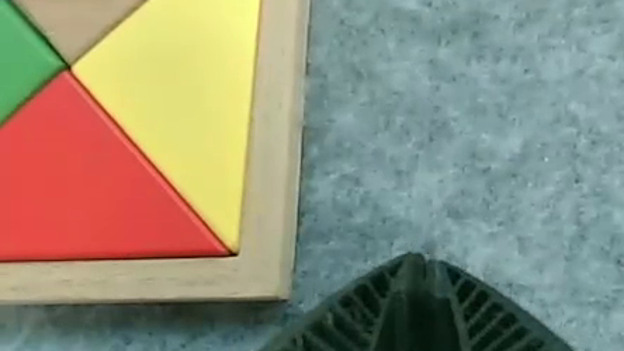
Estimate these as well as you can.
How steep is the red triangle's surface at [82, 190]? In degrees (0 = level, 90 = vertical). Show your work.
Normal (right, down, forward): x=-0.32, y=-0.21, z=-0.92
Up: x=-0.32, y=-0.24, z=-0.92
Result: 1 deg
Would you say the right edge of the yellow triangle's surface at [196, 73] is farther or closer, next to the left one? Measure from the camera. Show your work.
Normal (right, down, forward): x=-0.29, y=-0.25, z=-0.92
Result: closer
